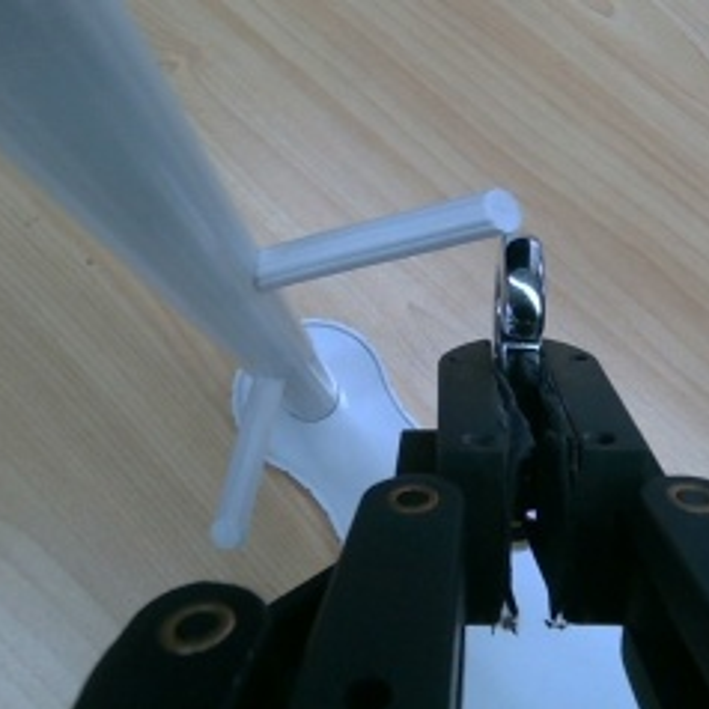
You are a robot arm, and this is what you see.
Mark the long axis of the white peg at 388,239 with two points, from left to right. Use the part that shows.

253,271 and 520,208

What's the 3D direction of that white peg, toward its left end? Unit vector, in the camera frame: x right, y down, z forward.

(-0.78, 0.11, 0.61)

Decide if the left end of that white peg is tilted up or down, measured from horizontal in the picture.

down

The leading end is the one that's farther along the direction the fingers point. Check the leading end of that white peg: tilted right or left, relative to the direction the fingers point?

left

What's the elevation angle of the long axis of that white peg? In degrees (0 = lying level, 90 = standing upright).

32°

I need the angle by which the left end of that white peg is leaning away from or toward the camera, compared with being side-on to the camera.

34° away

